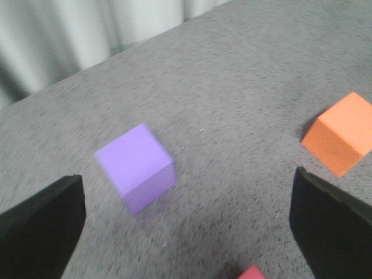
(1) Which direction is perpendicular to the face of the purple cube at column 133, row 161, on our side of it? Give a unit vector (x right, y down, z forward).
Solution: [-0.06, -0.50, -0.86]
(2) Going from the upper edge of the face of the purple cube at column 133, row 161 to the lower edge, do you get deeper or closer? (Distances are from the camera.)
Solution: Closer.
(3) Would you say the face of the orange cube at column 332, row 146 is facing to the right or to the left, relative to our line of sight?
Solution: To the left.
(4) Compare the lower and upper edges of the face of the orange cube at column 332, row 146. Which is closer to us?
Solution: The upper edge.
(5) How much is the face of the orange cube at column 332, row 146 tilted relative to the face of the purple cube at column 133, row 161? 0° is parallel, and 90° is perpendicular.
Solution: 88°.
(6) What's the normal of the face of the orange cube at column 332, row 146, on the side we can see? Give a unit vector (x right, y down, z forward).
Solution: [-0.82, 0.51, -0.27]
